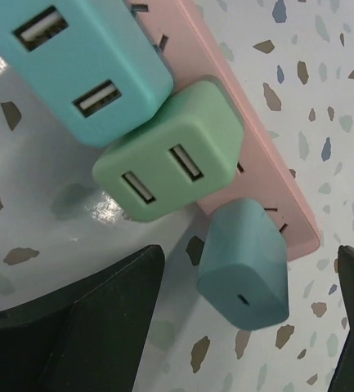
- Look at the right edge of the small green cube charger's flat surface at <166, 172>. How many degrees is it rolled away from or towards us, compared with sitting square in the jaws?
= 5 degrees away from us
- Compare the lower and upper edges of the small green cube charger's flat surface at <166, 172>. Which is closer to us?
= the upper edge
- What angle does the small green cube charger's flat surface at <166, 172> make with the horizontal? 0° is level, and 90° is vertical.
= 45 degrees
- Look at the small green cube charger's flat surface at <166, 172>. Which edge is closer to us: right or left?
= the right edge
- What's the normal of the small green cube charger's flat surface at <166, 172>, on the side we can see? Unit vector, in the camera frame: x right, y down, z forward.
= x=-0.14, y=0.49, z=-0.86
